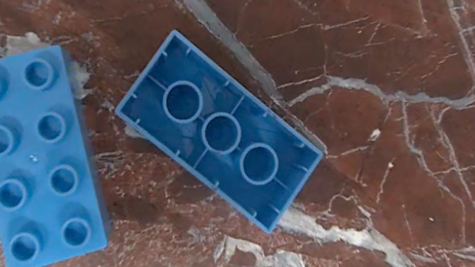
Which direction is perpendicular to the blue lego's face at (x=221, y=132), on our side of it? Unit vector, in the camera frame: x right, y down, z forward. x=0.19, y=-0.02, z=-0.98
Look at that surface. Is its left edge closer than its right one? yes
